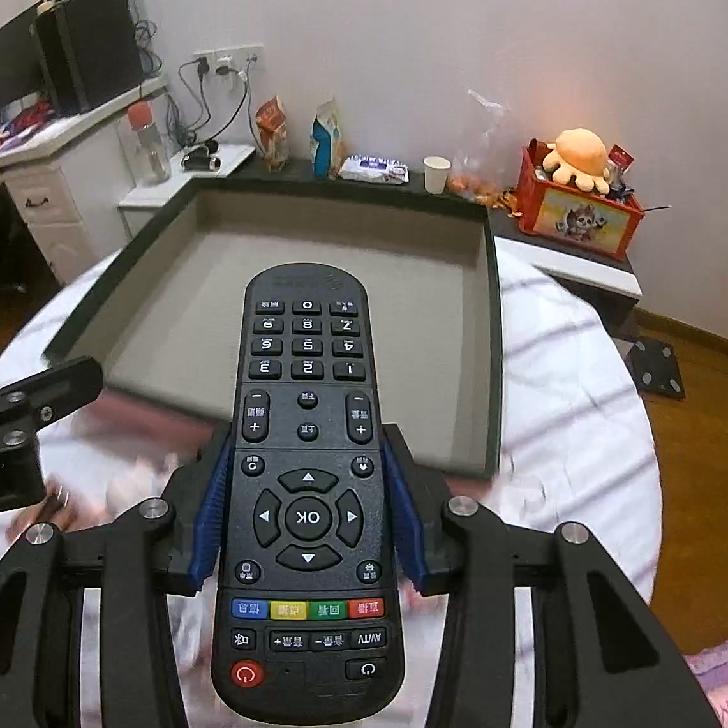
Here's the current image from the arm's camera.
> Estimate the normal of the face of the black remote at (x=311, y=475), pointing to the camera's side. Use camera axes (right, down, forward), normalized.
x=0.14, y=-0.61, z=-0.78
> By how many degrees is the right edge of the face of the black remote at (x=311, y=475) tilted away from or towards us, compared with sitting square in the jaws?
1° away
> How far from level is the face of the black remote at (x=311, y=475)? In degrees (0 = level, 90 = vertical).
6°
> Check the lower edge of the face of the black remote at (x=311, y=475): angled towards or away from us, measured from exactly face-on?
Towards
